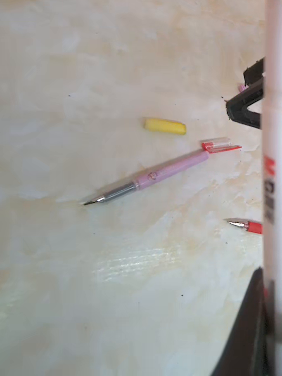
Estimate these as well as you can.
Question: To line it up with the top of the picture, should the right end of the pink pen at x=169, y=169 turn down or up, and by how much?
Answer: turn it 25° down

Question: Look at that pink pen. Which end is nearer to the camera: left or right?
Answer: left

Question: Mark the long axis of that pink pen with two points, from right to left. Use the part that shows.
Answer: x=236, y=137 and x=85, y=208

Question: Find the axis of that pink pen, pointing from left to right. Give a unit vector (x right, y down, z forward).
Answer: x=0.87, y=-0.40, z=0.30

